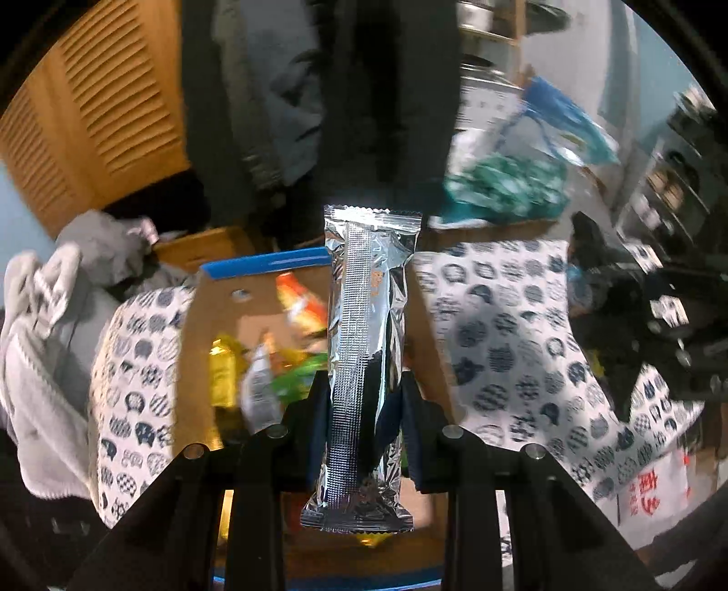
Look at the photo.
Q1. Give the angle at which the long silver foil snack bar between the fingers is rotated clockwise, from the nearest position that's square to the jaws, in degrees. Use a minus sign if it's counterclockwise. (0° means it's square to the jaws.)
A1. 4

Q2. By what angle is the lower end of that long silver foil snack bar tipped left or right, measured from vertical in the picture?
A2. 3 degrees left

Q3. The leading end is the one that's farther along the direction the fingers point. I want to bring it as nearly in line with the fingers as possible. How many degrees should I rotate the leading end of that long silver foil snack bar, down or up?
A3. turn it 53 degrees down

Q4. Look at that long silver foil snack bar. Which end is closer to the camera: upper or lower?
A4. the lower end

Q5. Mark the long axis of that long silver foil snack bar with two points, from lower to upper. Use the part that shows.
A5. column 355, row 533 and column 373, row 207

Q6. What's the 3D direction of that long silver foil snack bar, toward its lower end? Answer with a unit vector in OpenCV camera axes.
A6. [-0.05, 0.91, -0.40]

